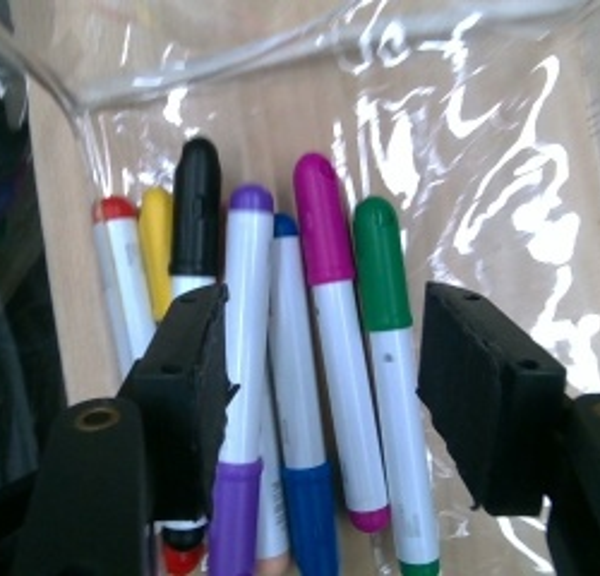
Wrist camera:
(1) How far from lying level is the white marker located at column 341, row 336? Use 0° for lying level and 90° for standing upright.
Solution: 1°.
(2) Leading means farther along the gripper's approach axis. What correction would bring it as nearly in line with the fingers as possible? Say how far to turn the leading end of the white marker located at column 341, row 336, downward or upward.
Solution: Turn it down by 72°.
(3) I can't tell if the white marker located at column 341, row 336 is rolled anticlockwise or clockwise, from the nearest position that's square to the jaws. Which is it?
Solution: Anticlockwise.
